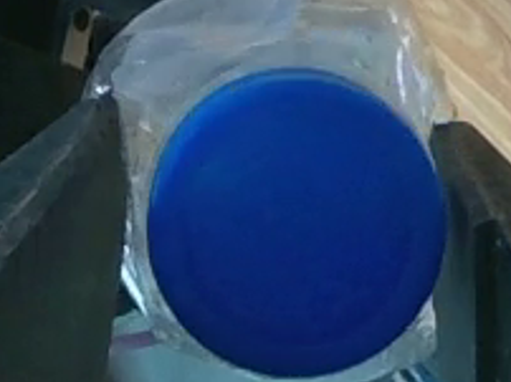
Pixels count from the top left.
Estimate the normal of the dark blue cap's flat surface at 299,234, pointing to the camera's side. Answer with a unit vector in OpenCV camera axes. (-0.05, 0.20, -0.98)
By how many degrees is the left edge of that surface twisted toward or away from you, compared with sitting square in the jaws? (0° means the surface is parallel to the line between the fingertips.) 2 deg toward
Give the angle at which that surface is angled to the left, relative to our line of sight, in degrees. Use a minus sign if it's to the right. 0
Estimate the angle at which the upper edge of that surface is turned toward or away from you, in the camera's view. 14 deg toward
